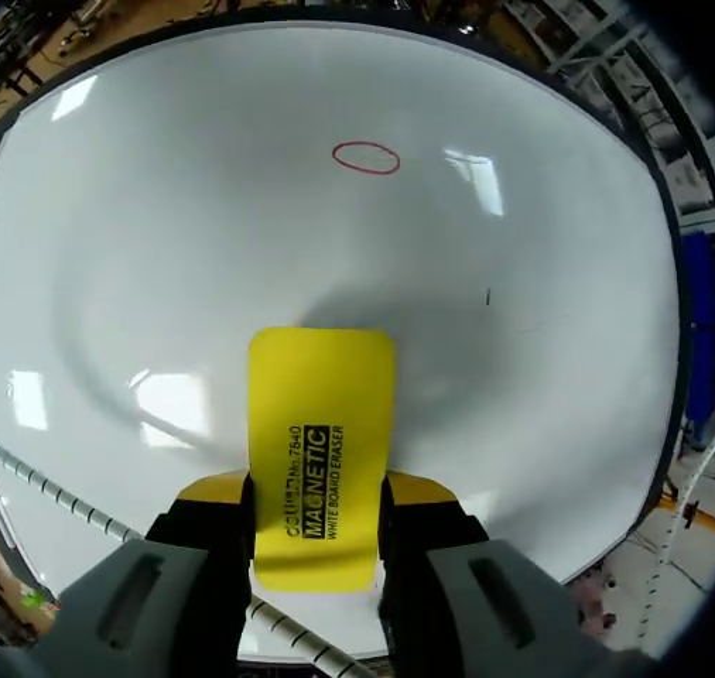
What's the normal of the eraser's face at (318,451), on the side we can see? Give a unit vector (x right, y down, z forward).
x=0.15, y=-0.12, z=-0.98
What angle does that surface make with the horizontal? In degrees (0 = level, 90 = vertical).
9 degrees
